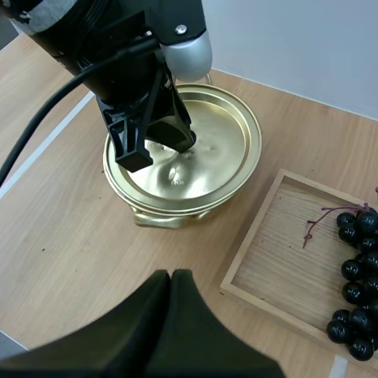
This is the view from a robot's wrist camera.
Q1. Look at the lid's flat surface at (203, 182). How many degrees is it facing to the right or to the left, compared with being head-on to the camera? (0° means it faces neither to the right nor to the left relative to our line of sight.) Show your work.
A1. Normal (right, down, forward): x=-0.09, y=-0.51, z=-0.86
Result: 4 degrees left

